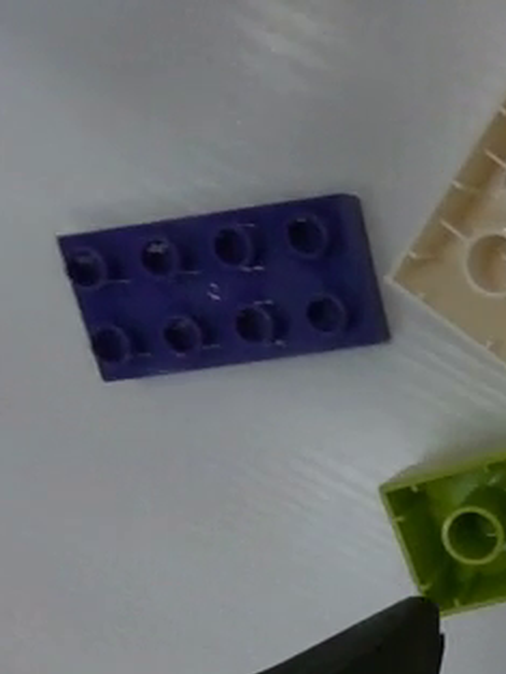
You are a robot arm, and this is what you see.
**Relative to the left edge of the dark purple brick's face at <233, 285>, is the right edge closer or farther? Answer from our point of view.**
Closer.

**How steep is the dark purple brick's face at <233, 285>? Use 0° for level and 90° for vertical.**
3 deg.

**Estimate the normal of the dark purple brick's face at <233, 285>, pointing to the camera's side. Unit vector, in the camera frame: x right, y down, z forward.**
[-0.45, 0.07, -0.89]

